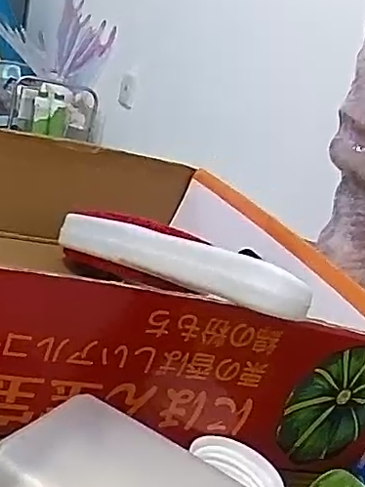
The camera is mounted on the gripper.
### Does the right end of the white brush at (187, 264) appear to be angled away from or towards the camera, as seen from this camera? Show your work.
Ends: right (312, 303); left (59, 232)
Axis, left to right (right, down, forward): x=0.46, y=0.08, z=-0.88
Result: Towards the camera

